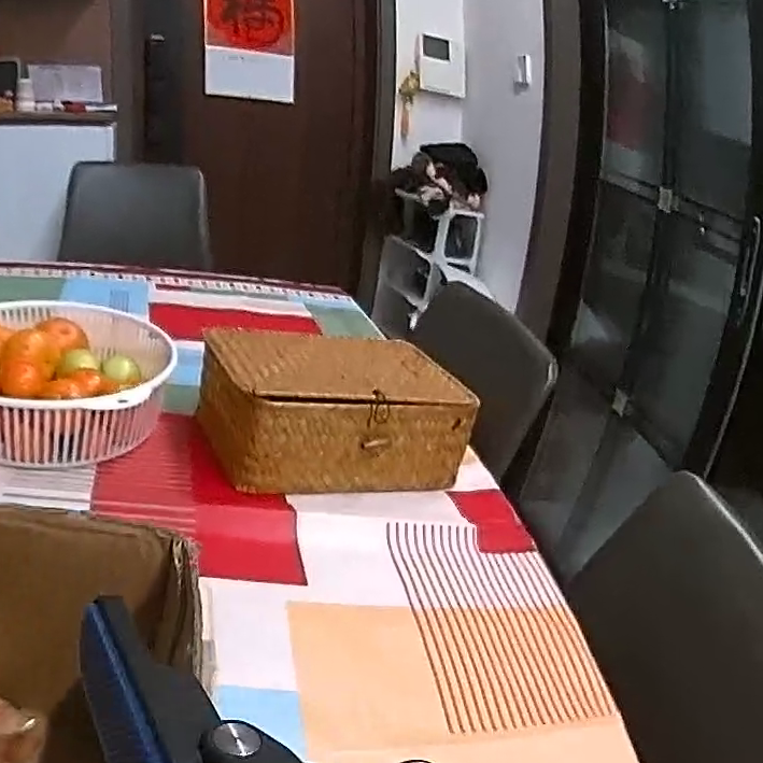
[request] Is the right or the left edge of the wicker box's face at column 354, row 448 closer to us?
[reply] the left edge
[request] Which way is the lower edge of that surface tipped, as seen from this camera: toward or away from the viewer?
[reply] away from the viewer
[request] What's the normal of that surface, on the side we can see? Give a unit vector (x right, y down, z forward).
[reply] [0.48, 0.39, -0.79]
